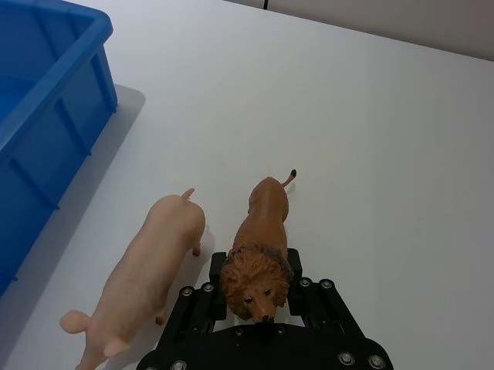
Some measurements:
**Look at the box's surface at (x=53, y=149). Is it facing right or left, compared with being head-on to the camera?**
right

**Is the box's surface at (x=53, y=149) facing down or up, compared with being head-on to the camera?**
down

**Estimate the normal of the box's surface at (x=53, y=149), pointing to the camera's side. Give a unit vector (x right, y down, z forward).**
(0.97, 0.24, 0.08)

